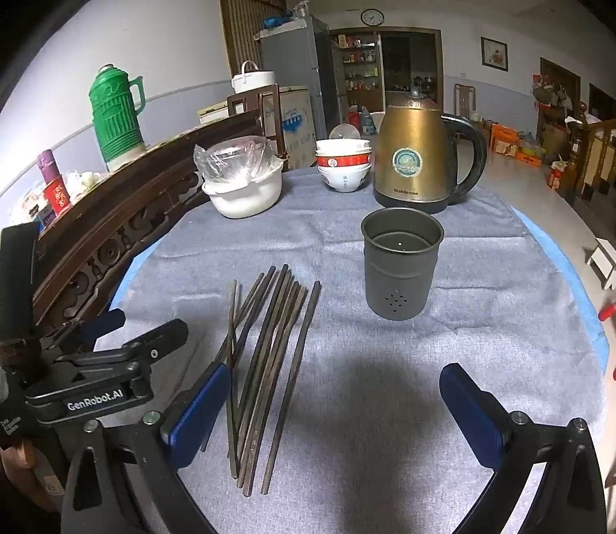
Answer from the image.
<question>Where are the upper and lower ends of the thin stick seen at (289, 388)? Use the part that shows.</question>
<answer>(318, 280) and (263, 494)</answer>
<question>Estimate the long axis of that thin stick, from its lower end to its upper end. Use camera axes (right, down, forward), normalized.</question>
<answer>[0.22, -0.66, 0.71]</answer>
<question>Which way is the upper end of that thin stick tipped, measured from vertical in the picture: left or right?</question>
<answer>Right.</answer>
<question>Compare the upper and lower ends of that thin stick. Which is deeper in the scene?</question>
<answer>Upper.</answer>
